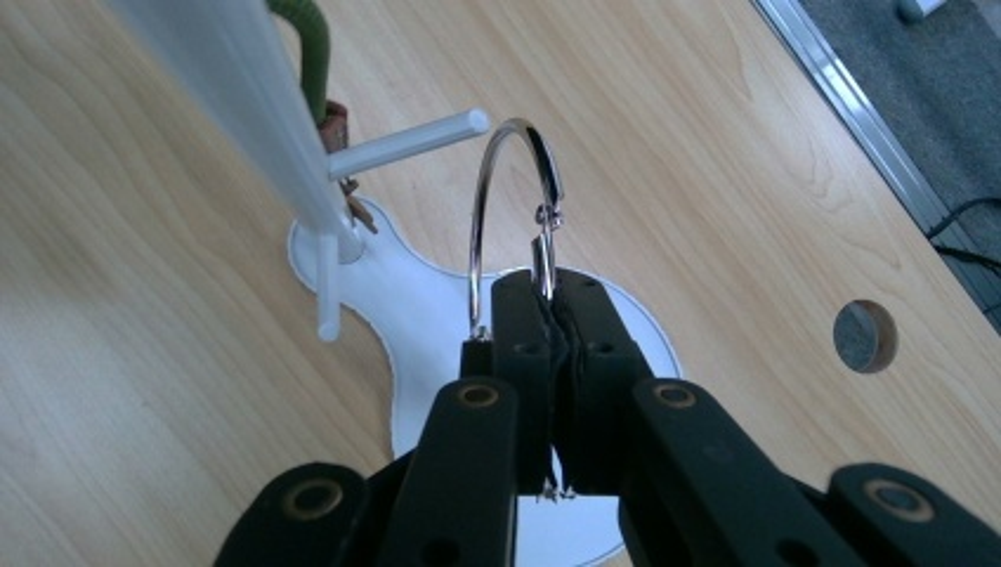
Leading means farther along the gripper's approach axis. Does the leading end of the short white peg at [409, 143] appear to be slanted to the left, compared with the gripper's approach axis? Yes
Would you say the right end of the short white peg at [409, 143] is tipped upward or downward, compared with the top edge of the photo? Up
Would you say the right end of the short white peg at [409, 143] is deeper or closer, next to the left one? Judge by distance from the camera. Closer
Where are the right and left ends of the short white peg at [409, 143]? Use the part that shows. [488, 118] and [328, 168]
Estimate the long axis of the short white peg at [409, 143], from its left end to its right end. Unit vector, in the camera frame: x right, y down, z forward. [0.90, -0.15, -0.41]
